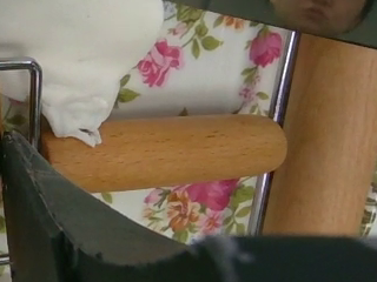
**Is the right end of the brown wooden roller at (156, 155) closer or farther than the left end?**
Farther.

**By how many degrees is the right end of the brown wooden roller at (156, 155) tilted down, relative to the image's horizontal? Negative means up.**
-6

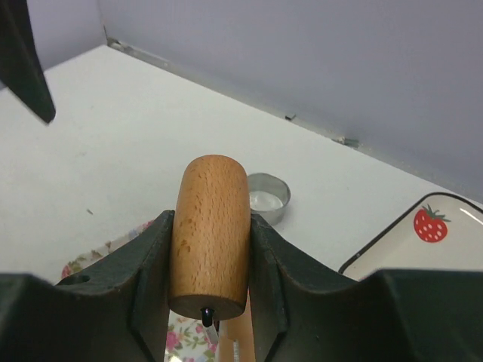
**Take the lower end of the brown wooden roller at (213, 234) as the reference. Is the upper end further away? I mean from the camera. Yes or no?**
Yes.

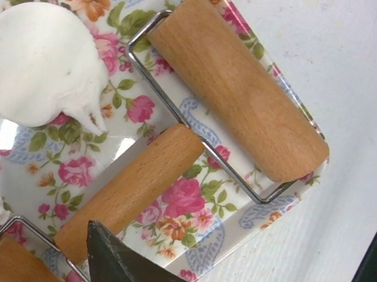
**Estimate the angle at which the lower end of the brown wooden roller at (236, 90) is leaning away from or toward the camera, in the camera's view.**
Away by 15°.

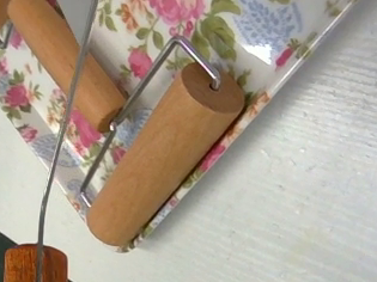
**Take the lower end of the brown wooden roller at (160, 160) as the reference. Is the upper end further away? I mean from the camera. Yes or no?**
No.

